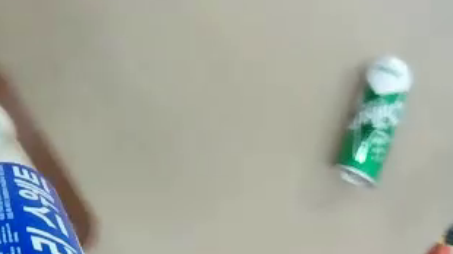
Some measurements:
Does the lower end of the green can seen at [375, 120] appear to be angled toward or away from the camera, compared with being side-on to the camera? Toward.
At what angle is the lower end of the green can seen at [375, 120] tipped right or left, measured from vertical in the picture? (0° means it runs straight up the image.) 20 degrees left.
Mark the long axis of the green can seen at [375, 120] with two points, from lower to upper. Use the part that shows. [350, 182] and [395, 57]
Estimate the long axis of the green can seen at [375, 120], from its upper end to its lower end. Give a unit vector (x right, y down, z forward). [-0.42, 0.89, -0.18]
